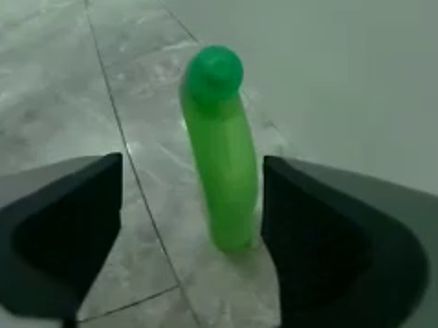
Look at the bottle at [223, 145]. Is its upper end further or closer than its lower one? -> closer
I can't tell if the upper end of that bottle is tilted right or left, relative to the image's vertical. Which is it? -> left
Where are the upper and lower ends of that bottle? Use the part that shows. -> [208, 46] and [239, 253]
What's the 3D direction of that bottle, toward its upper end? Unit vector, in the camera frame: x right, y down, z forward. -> (-0.11, -0.66, -0.74)
